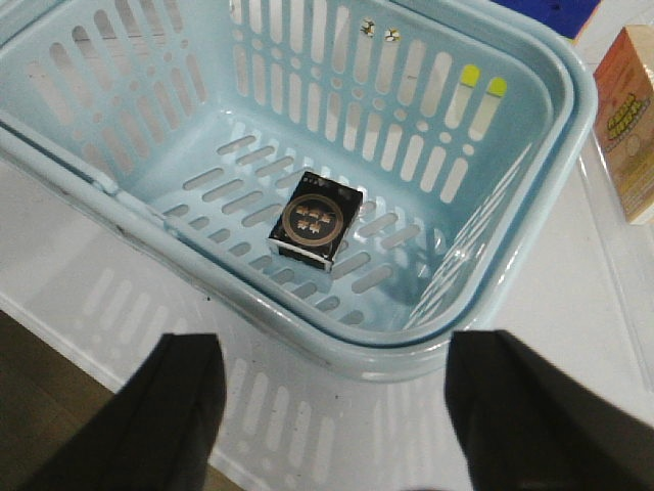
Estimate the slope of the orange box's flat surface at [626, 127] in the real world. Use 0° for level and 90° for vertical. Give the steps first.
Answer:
Normal (right, down, forward): [-1.00, 0.00, -0.05]
Up: [0.04, -0.44, -0.90]
Result: 90 deg
